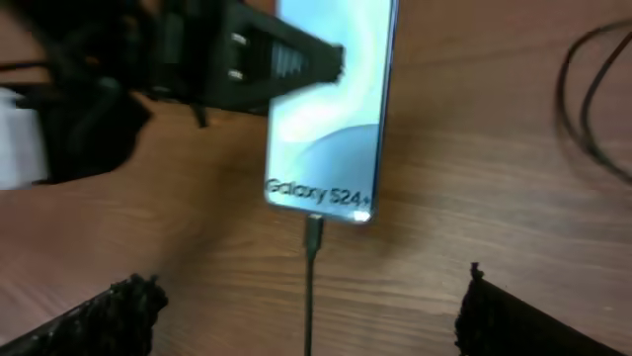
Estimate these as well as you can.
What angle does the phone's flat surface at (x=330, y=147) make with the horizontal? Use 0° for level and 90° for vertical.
19°.
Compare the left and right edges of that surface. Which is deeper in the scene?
Left.
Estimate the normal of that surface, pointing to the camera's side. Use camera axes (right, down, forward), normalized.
[-0.37, 0.02, -0.93]
